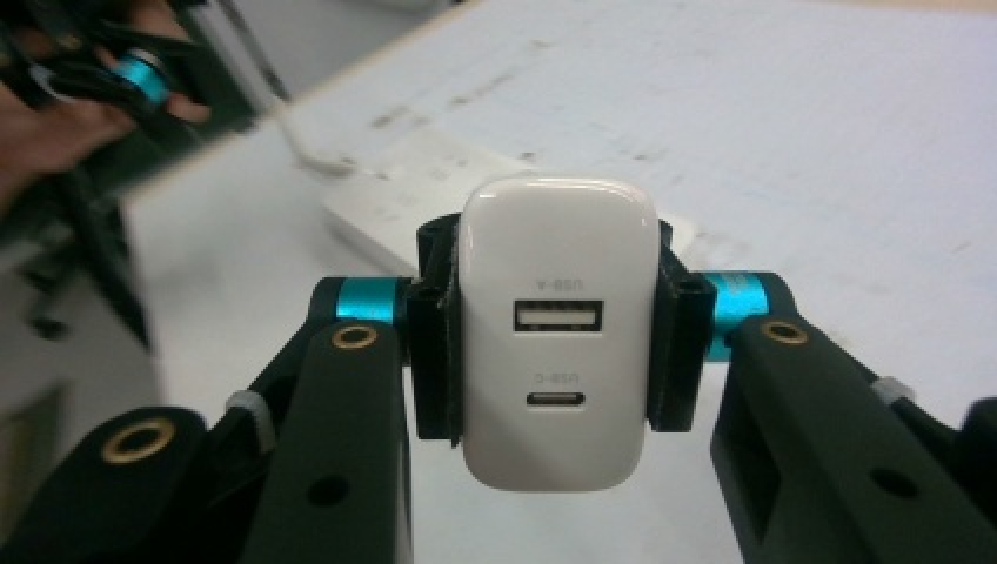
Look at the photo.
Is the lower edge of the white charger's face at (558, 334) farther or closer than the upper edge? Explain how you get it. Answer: Normal (right, down, forward): x=-0.04, y=0.21, z=-0.98
Result: Farther.
